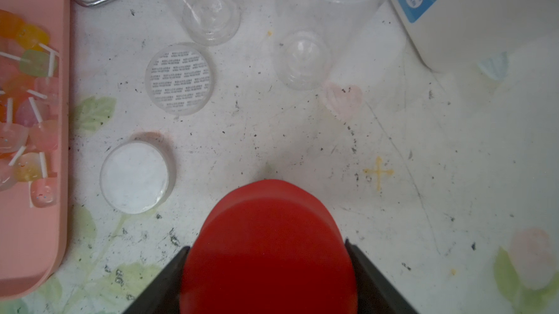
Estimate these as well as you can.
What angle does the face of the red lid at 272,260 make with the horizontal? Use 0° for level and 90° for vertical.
14 degrees
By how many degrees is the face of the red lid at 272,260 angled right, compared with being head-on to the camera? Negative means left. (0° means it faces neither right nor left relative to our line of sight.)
4
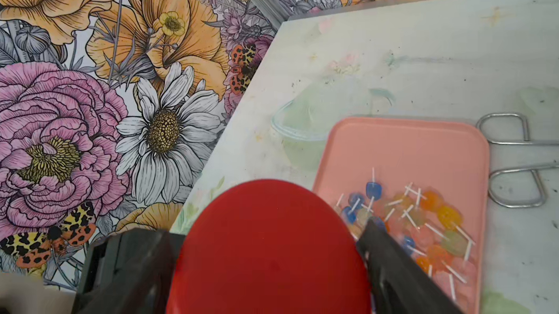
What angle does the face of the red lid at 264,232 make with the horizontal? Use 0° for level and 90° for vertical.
45 degrees
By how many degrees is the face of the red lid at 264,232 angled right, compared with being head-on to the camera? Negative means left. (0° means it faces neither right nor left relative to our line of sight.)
5
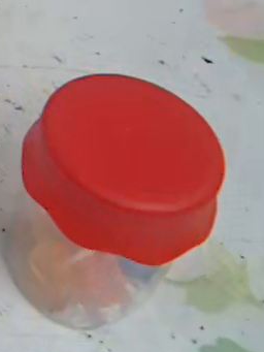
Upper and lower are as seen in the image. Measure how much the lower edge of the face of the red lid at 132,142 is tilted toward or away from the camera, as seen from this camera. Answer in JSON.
{"direction": "toward", "degrees": 37}
